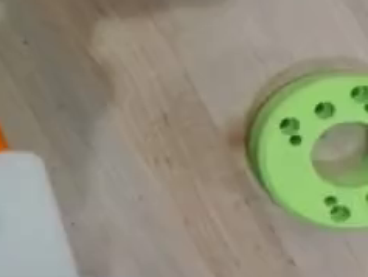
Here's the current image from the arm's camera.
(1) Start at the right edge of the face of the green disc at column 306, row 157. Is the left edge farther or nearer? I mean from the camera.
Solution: Nearer.
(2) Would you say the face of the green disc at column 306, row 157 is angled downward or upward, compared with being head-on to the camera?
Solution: Downward.
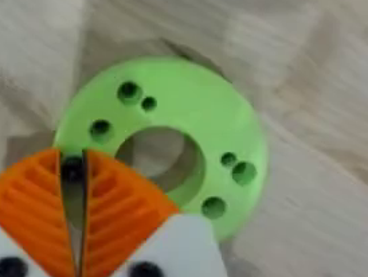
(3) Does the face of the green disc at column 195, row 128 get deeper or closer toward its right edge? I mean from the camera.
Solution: Deeper.
